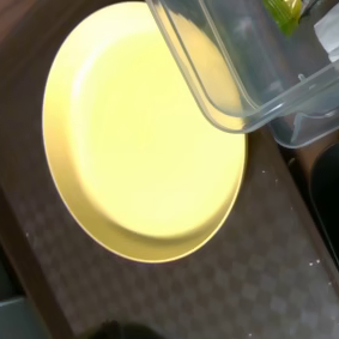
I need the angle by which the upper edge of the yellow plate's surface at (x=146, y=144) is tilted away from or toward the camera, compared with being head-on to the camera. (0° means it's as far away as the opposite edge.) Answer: Toward by 3 deg.
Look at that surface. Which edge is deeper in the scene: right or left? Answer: Left.
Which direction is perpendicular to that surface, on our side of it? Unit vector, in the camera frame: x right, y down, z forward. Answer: (-0.63, 0.09, -0.77)
